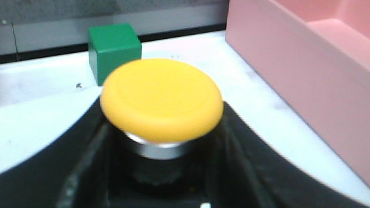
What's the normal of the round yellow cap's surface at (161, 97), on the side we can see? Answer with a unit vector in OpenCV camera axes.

x=0.12, y=-0.76, z=-0.64

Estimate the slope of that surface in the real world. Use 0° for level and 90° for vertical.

5 degrees

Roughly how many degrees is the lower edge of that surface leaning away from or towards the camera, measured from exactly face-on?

Towards the camera by 51 degrees

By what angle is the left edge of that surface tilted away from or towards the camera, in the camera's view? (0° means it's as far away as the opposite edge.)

Towards the camera by 7 degrees

